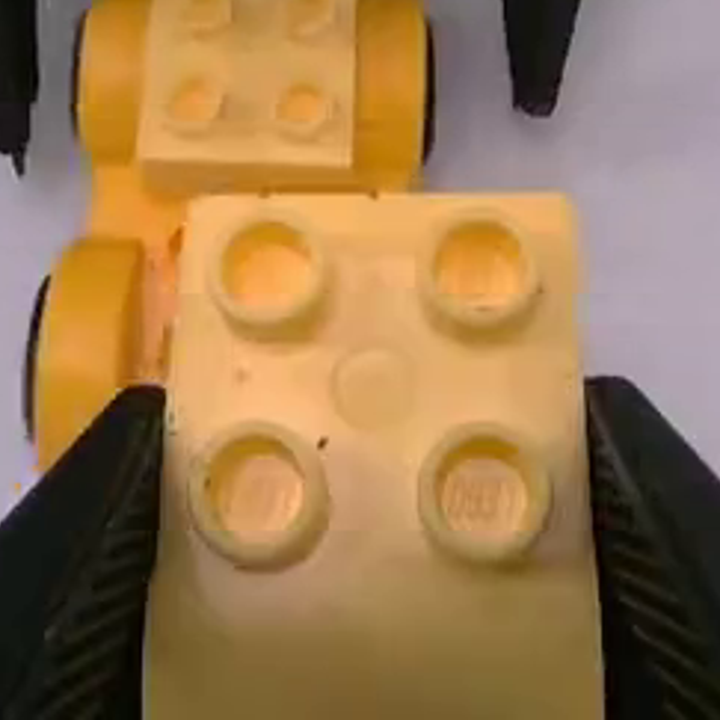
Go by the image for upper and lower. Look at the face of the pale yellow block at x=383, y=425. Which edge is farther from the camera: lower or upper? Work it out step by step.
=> Normal (right, down, forward): x=0.00, y=-0.24, z=-0.97
Result: the upper edge
